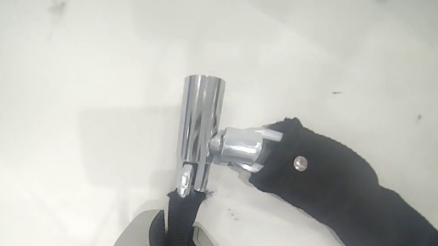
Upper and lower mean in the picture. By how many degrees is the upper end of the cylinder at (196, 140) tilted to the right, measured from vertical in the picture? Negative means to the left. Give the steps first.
Ends: upper (204, 75); lower (189, 195)
Result: 7

